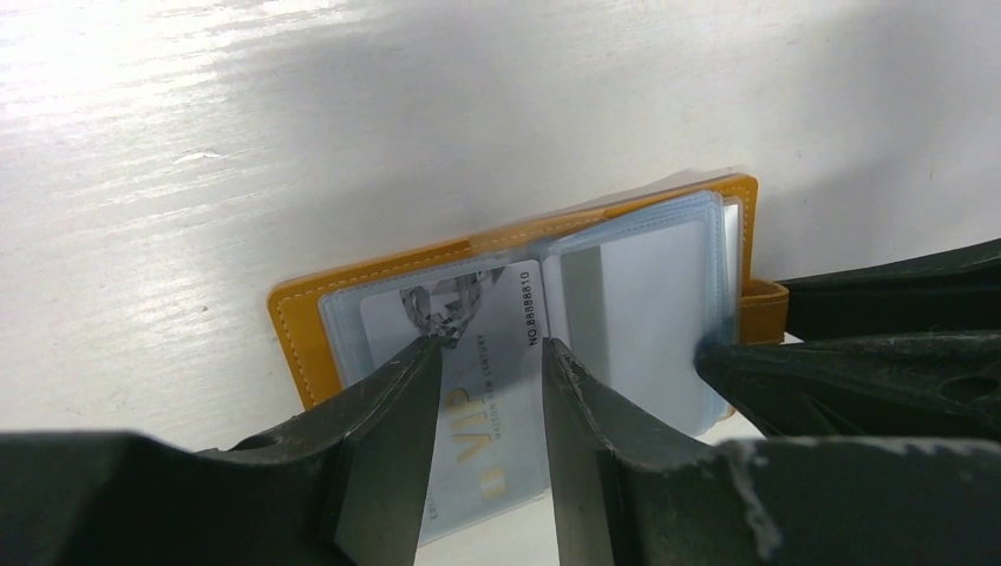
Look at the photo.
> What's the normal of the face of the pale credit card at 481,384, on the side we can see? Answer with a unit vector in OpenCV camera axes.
x=0.25, y=0.34, z=-0.91
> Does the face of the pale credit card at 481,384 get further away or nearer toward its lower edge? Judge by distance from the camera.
further away
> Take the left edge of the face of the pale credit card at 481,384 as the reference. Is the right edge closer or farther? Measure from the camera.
farther
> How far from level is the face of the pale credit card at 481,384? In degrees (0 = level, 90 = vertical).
4°
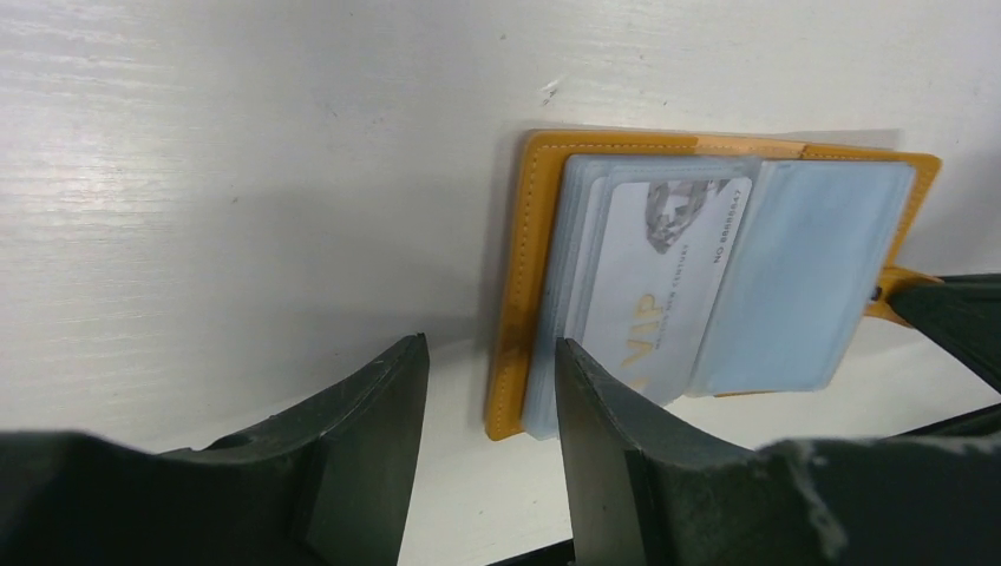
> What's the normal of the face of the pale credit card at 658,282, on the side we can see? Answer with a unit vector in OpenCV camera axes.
x=0.36, y=0.45, z=-0.82
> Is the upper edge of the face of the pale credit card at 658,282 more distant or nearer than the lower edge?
nearer
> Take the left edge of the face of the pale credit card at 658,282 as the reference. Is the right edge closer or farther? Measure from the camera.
farther
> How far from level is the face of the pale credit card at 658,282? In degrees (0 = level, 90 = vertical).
1°
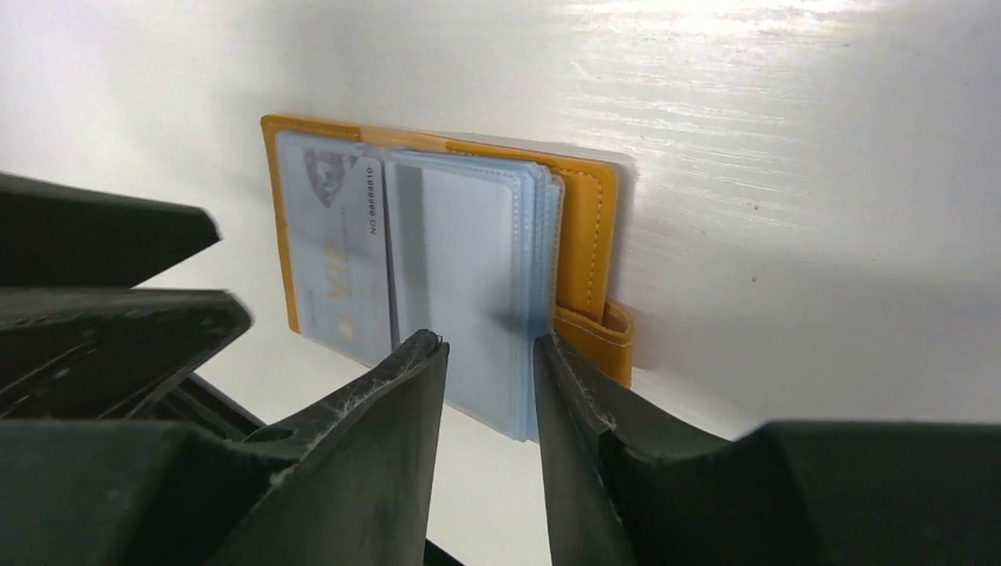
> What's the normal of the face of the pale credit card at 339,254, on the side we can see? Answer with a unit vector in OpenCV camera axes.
x=-0.57, y=0.32, z=-0.75
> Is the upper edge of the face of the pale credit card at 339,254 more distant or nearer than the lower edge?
nearer
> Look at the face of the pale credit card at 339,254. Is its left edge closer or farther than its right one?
farther
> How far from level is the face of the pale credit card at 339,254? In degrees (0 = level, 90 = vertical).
2°
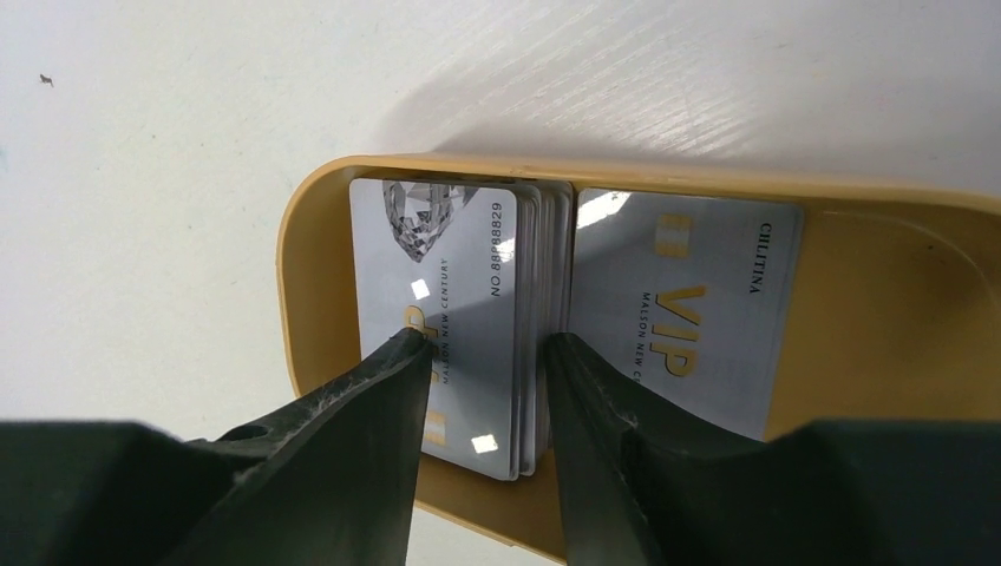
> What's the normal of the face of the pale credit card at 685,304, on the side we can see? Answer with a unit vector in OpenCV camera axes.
x=-0.41, y=0.26, z=-0.88
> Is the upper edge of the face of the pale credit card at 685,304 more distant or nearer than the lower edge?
nearer
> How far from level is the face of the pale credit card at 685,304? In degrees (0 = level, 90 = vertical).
3°
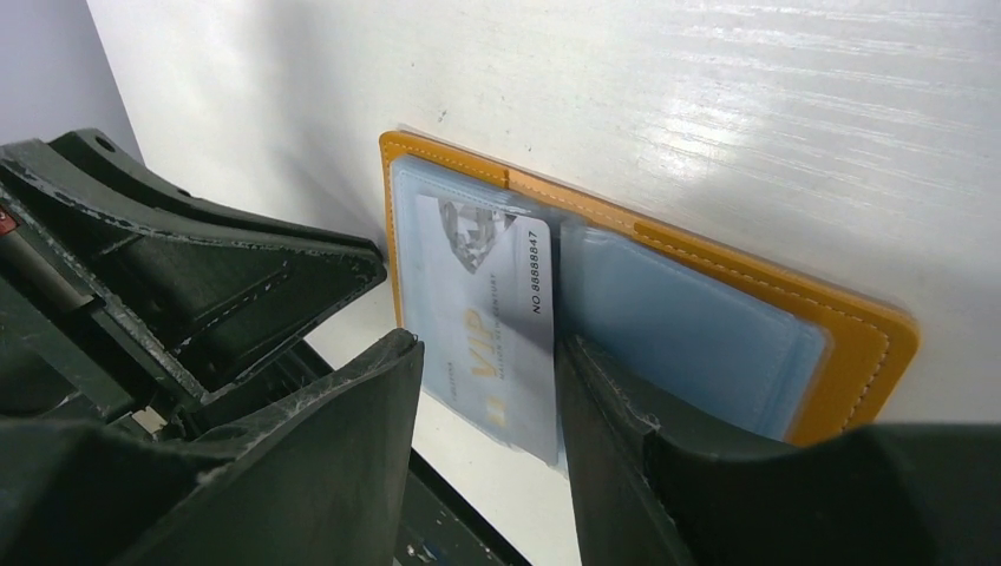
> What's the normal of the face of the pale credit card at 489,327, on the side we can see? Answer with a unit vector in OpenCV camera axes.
x=-0.65, y=0.39, z=-0.65
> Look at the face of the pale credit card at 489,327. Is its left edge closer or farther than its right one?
farther
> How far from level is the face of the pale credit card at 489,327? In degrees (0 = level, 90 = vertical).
3°
